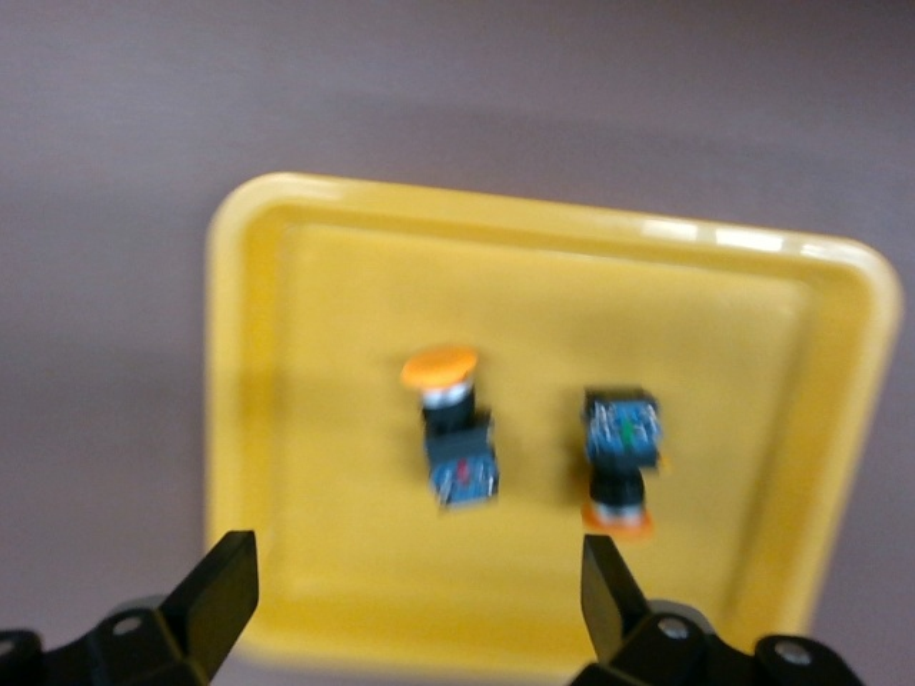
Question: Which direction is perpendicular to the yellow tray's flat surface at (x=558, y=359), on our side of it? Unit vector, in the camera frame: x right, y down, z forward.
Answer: (0.01, 0.23, -0.97)

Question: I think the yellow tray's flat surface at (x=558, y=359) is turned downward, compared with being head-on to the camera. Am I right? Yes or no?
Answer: yes

